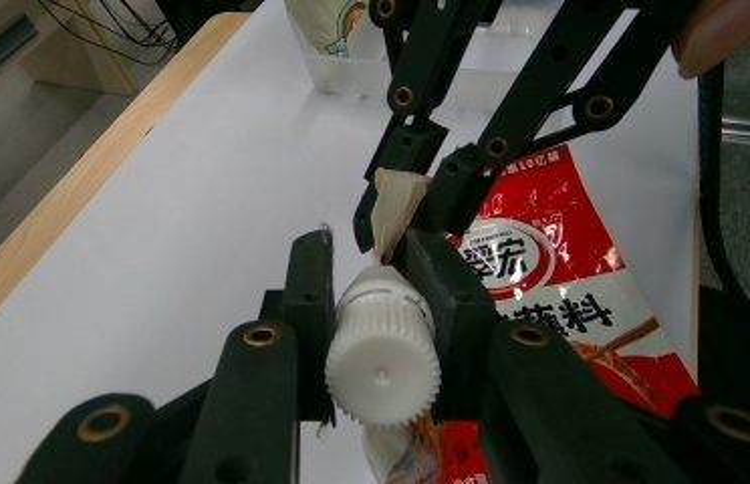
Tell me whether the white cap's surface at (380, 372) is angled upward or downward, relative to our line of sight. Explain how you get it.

Normal (right, down, forward): [0.03, 0.19, -0.98]
Result: down

